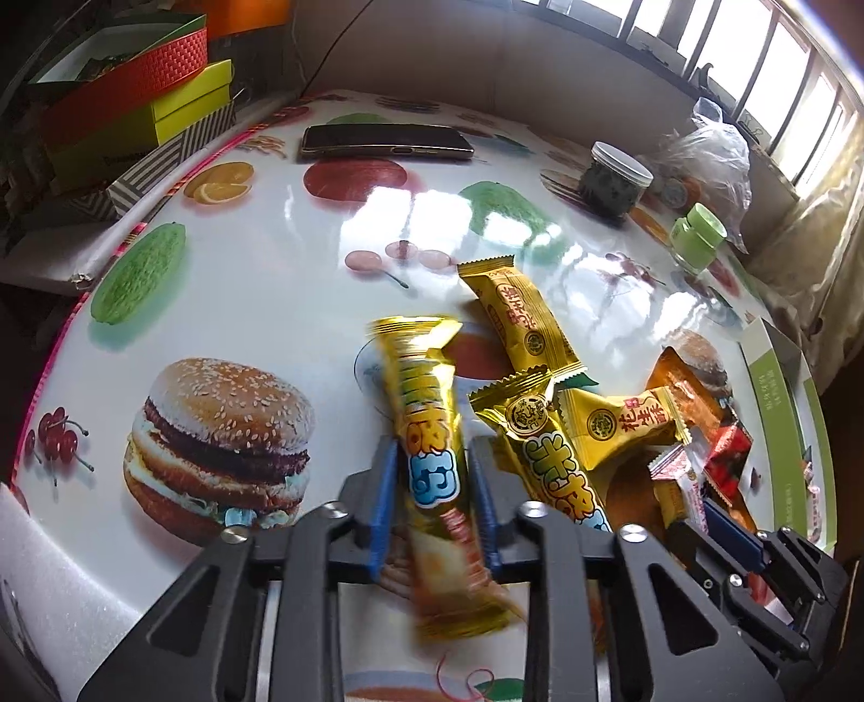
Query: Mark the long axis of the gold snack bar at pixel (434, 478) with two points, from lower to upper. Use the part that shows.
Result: (460, 638) and (410, 314)
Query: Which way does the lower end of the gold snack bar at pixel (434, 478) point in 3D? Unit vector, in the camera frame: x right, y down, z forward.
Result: [0.15, 0.87, -0.47]
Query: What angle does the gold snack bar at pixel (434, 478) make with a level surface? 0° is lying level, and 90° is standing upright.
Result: 3°
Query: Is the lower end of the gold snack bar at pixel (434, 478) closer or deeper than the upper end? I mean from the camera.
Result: closer
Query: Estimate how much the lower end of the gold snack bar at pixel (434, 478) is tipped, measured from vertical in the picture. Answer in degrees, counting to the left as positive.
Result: -9
